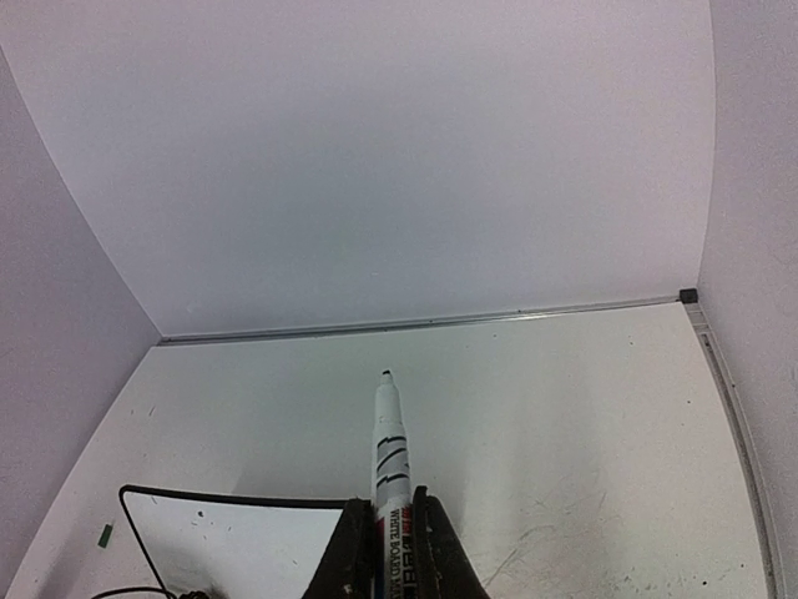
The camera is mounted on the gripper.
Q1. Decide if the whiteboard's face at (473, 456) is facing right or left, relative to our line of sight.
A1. Left.

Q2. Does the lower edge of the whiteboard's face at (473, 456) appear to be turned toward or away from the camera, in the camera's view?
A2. Toward.

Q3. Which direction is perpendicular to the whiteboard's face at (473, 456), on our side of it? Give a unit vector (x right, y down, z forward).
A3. x=-0.27, y=-0.77, z=-0.58

